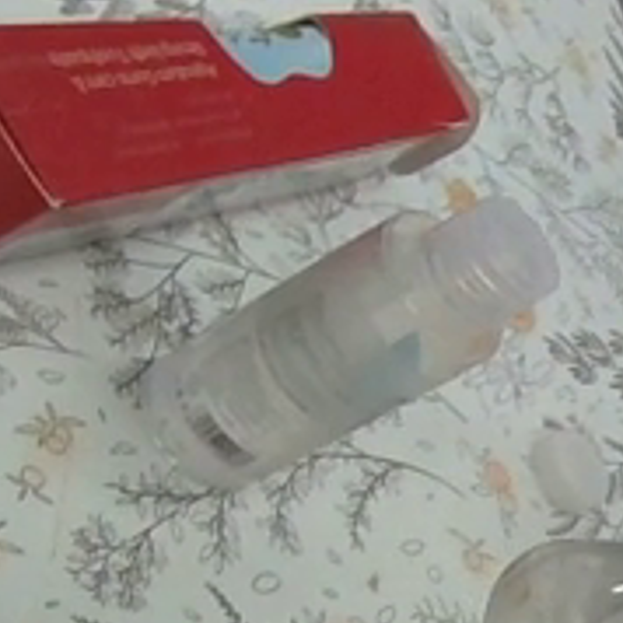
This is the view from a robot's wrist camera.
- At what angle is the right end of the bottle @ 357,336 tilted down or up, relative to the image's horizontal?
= Up by 29 degrees
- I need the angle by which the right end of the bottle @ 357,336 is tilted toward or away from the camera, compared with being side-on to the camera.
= Toward by 32 degrees
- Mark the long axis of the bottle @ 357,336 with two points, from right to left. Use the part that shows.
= 541,233 and 166,444
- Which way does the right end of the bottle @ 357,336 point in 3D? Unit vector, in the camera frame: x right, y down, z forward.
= x=0.72, y=-0.45, z=-0.54
